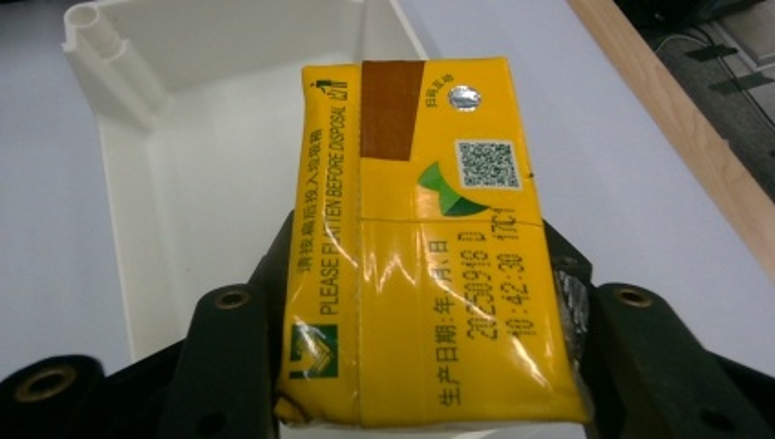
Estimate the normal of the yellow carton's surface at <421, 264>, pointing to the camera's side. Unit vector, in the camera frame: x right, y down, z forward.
x=-0.02, y=-0.39, z=-0.92
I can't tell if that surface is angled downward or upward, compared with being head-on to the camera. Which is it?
Up.
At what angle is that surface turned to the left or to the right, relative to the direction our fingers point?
Left by 3°.
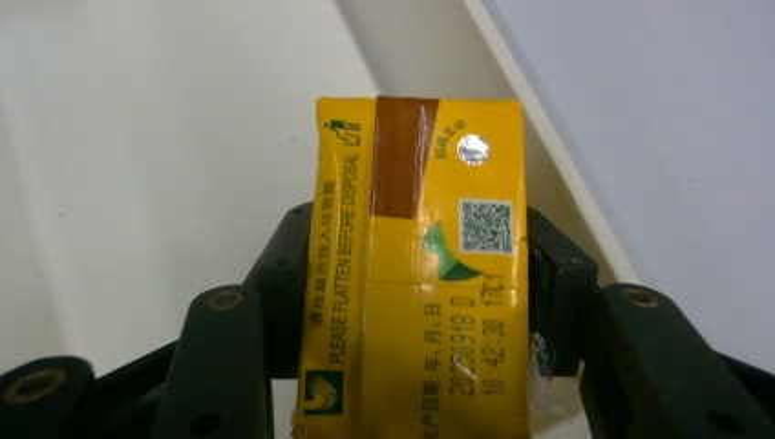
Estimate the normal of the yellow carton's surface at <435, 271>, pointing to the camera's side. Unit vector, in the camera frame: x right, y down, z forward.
x=-0.03, y=-0.20, z=-0.98
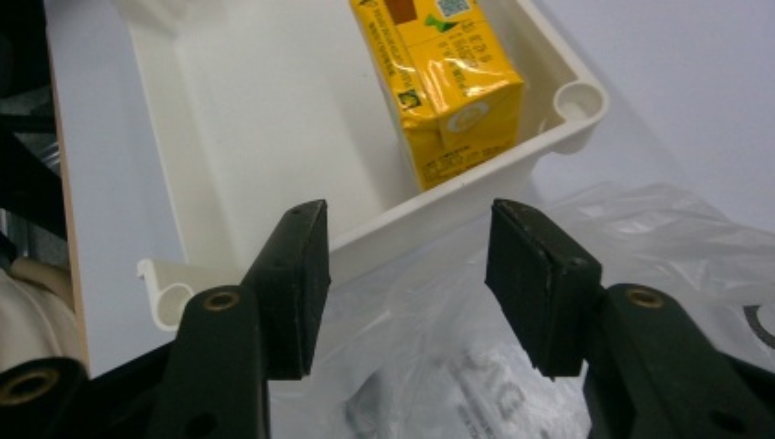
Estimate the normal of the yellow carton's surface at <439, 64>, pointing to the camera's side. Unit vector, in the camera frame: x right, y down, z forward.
x=-0.21, y=-0.27, z=-0.94
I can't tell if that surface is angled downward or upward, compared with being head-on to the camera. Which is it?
Up.
